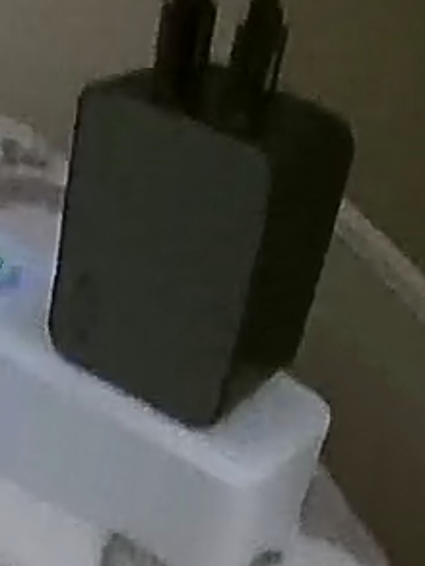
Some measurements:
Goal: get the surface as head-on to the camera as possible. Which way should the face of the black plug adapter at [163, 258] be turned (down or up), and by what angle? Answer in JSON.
{"turn": "up", "degrees": 23}
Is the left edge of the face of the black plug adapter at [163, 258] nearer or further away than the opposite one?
further away
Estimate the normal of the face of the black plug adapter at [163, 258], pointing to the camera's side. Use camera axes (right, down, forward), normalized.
x=-0.44, y=0.35, z=-0.83
